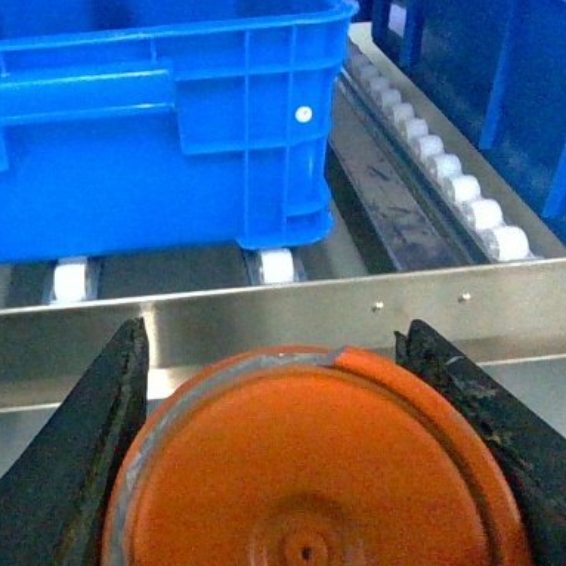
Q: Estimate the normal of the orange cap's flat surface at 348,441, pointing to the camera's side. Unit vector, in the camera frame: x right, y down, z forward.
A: [0.12, -0.30, -0.94]
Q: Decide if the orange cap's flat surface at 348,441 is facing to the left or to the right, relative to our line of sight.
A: right
